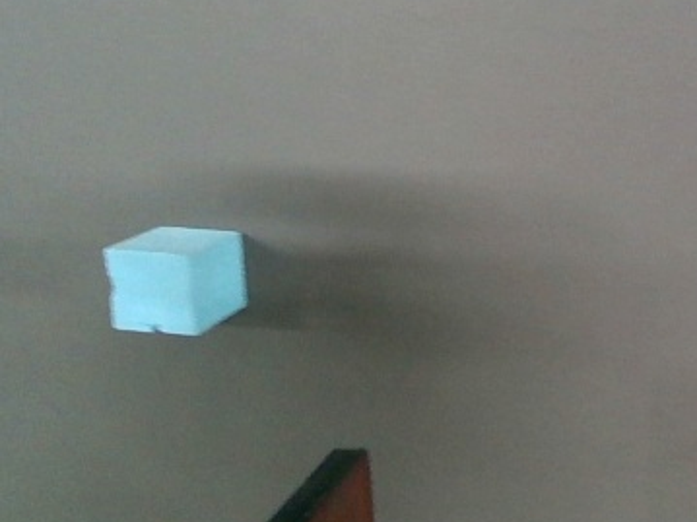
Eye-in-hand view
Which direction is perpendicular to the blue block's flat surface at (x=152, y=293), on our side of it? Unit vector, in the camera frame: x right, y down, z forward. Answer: (-0.37, 0.27, -0.89)
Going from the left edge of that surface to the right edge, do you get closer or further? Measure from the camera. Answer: Closer
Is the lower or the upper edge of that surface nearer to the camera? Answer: The upper edge
